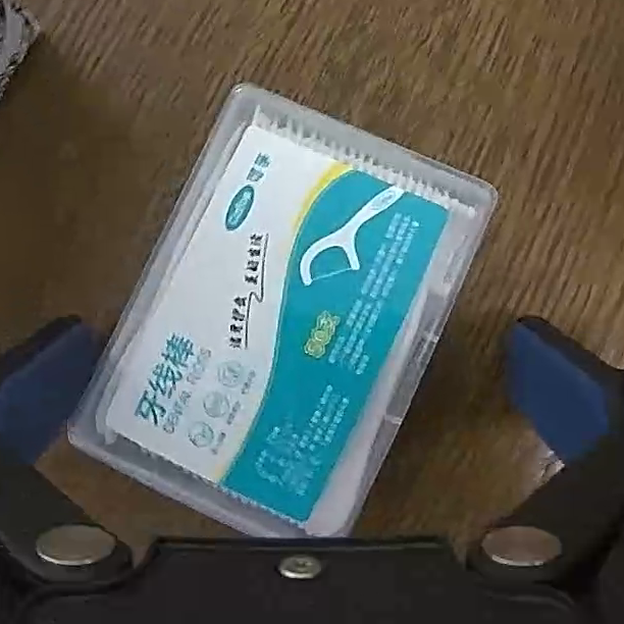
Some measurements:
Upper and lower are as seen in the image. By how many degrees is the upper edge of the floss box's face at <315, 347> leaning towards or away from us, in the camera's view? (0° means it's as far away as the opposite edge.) 3 degrees away from us.
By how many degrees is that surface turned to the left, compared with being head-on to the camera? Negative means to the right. 2
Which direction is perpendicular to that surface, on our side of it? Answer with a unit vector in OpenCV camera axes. x=-0.04, y=-0.10, z=-0.99
